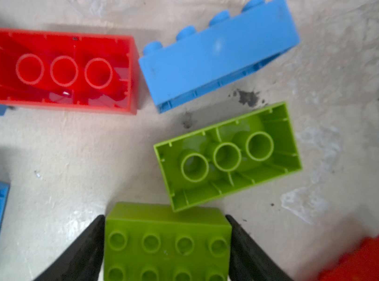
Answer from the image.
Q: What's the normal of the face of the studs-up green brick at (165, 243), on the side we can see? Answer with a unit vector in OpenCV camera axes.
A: x=0.14, y=0.01, z=-0.99
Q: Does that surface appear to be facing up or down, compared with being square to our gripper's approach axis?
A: Up
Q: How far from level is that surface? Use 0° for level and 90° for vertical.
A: 2°
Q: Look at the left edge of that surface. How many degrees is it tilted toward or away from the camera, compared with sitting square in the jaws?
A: 1° away
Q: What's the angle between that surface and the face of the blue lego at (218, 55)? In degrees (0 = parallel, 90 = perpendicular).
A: 2°
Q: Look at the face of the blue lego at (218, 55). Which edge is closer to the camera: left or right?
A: Left
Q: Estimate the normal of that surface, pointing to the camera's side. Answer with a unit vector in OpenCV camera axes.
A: x=0.15, y=0.04, z=-0.99
